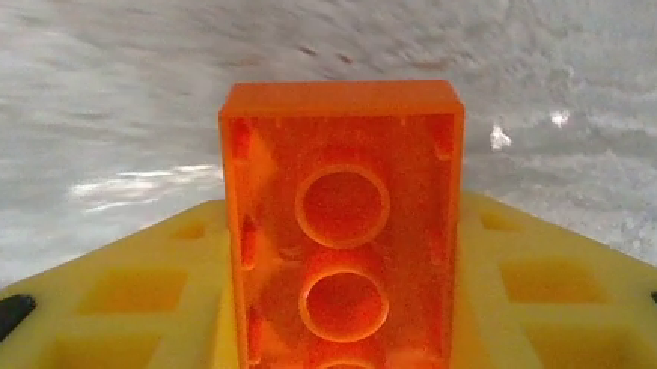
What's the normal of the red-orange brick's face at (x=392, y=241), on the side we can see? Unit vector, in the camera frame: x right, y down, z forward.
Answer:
[-0.02, 0.39, -0.92]
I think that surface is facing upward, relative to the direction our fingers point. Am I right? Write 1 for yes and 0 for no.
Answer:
1
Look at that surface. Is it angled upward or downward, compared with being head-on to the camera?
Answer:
down
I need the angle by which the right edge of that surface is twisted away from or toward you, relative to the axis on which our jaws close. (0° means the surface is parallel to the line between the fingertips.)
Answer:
0 degrees
